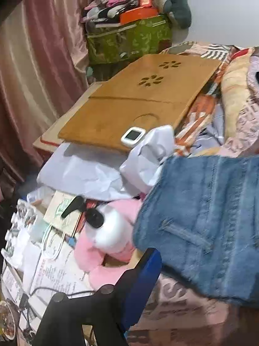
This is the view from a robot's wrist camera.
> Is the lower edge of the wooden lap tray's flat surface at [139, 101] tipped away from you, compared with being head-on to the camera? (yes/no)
no
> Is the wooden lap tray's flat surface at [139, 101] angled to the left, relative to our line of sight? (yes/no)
yes
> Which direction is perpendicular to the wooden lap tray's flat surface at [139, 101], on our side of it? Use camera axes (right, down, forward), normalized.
(-0.29, -0.57, -0.77)
